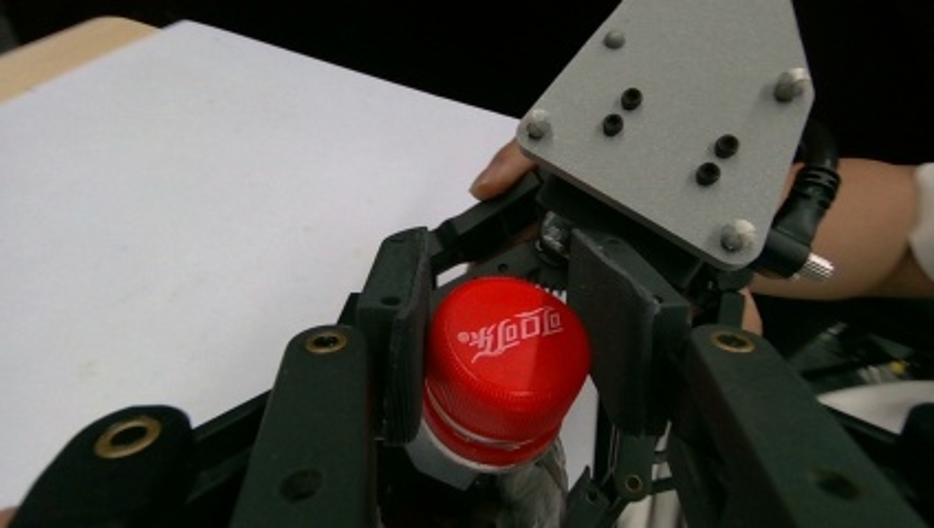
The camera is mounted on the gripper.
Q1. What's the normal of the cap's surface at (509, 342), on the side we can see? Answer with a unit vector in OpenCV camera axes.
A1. (0.14, -0.65, -0.74)

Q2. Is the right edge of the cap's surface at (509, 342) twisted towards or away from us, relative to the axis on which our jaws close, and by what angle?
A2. 8 deg away

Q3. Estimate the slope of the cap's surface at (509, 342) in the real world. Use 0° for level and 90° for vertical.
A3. 5 deg

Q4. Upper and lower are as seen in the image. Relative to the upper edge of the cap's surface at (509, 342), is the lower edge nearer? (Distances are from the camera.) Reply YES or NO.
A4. YES

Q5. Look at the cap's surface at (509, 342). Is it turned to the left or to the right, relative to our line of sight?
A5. Right

